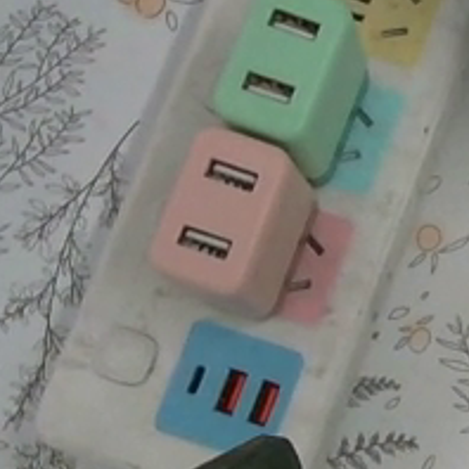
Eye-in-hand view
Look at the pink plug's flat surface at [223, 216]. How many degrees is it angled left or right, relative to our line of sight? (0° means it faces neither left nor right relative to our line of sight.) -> 14 degrees left
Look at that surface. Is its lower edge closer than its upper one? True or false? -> True
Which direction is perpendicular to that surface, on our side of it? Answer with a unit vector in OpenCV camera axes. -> (-0.23, -0.21, -0.95)
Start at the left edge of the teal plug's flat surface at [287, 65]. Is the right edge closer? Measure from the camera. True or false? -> True
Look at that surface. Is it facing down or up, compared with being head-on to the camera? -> Up
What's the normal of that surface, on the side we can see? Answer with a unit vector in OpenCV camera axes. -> (-0.22, -0.23, -0.95)
